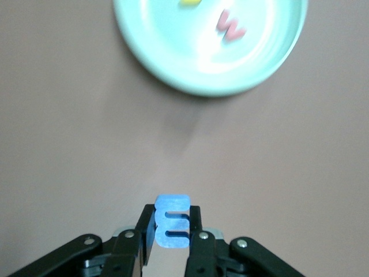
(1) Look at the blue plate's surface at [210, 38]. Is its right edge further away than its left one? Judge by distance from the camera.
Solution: yes
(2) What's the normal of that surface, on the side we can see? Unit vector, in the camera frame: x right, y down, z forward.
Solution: (0.12, 0.04, -0.99)
